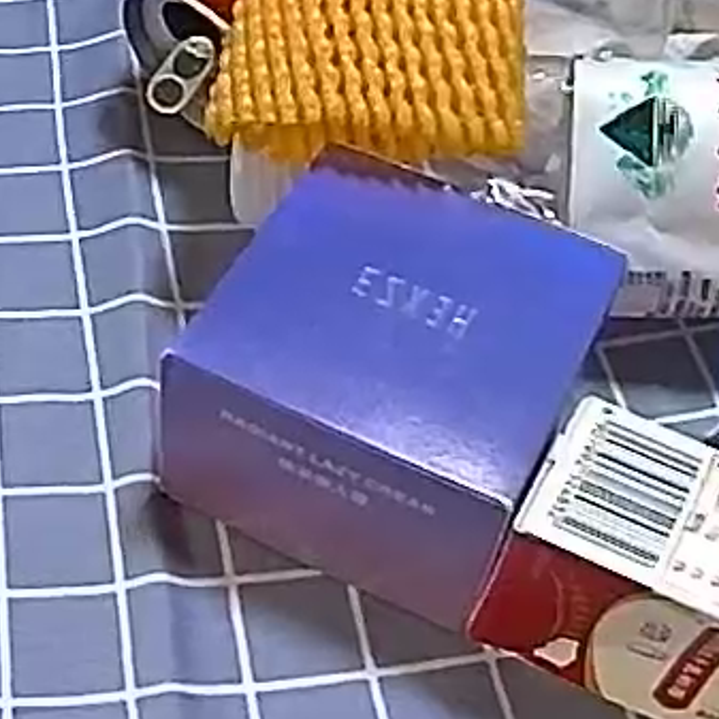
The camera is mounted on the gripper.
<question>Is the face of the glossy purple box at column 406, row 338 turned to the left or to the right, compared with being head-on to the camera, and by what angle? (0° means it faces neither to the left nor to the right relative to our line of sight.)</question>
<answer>9 degrees right.</answer>
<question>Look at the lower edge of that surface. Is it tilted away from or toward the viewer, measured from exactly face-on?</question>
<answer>Toward.</answer>
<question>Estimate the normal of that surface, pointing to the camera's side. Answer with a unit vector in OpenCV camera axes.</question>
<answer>(0.10, -0.60, -0.79)</answer>
